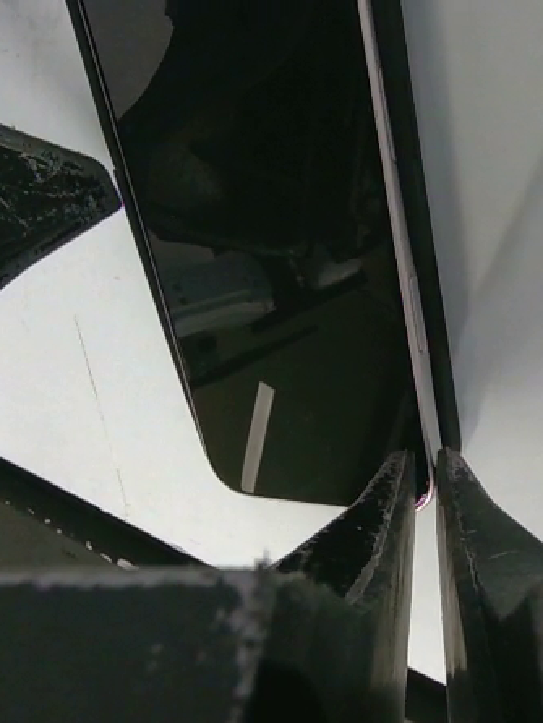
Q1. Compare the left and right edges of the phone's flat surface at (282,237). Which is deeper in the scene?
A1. the left edge

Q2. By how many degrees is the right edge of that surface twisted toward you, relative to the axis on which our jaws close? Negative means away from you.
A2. 16

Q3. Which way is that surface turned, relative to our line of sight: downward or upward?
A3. downward

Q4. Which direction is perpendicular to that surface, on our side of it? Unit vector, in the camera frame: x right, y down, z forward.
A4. [-0.47, 0.36, -0.80]

